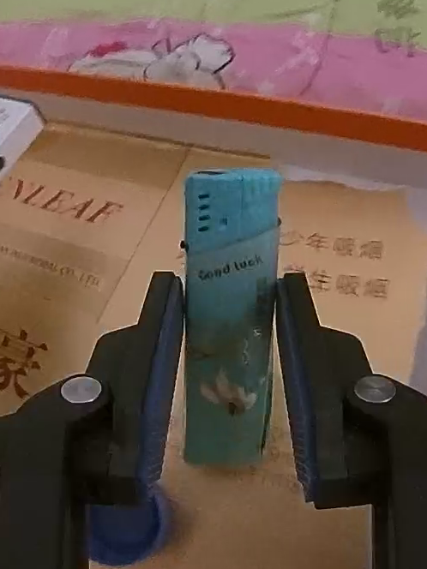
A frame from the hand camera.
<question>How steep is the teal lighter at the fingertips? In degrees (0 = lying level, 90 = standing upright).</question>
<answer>47 degrees</answer>
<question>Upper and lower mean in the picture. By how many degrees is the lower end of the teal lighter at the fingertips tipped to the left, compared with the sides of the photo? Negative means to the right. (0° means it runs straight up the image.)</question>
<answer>2</answer>
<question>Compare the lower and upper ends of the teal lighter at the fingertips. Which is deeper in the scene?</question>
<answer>the lower end</answer>
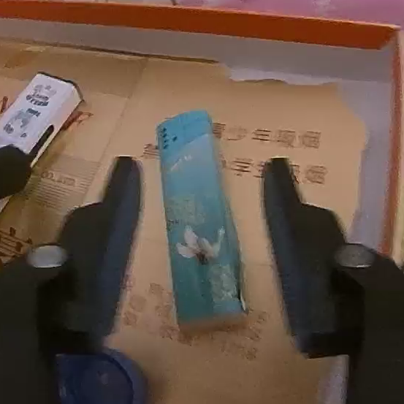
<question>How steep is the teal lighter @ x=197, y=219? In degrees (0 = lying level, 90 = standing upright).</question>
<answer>2 degrees</answer>
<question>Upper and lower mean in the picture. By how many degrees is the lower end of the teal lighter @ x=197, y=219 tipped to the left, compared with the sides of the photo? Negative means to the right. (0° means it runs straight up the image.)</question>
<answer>-7</answer>
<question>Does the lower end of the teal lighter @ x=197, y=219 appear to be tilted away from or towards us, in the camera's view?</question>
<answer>towards us</answer>
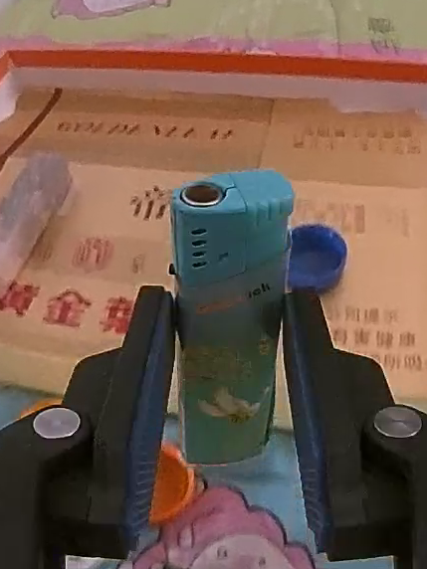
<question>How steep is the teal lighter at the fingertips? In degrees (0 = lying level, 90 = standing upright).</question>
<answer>74 degrees</answer>
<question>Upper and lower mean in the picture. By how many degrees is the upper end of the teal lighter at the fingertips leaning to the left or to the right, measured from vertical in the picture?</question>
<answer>to the right by 1 degree</answer>
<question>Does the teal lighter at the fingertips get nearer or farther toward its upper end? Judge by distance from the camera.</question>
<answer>nearer</answer>
